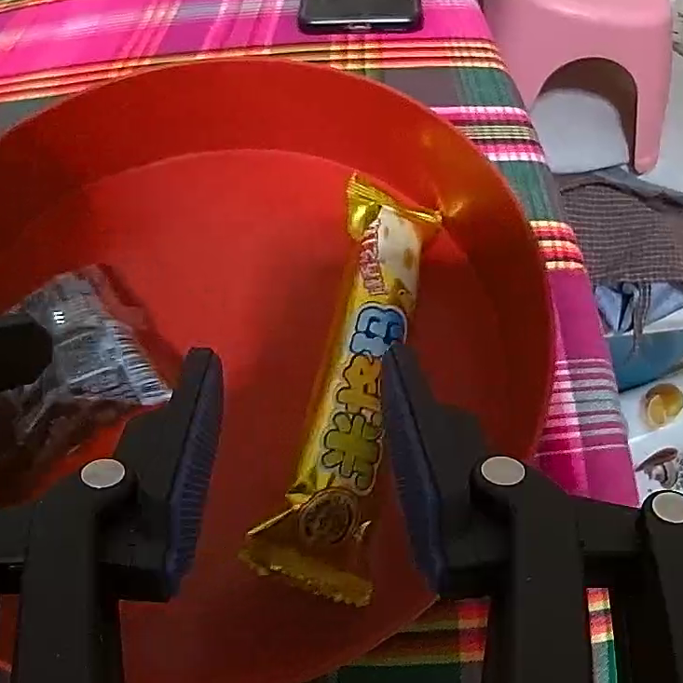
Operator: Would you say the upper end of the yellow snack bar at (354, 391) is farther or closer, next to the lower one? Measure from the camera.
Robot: Farther
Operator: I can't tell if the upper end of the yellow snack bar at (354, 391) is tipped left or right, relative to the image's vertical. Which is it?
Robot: Right
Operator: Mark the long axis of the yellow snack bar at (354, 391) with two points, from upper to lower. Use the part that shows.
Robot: (396, 183) and (304, 594)
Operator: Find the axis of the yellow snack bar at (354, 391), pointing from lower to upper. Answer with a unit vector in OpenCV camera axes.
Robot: (0.20, -0.87, 0.45)
